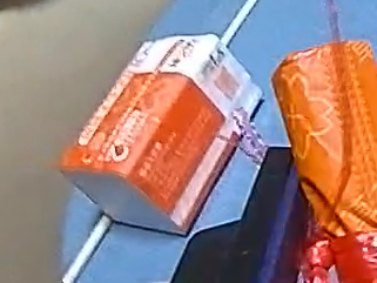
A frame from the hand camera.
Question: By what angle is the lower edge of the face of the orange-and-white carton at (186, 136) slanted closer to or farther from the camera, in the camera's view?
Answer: 0 deg

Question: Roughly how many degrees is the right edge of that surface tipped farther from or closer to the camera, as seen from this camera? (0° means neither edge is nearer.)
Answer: Farther from the camera by 40 deg

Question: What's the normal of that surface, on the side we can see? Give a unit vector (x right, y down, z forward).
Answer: (0.64, 0.01, -0.77)

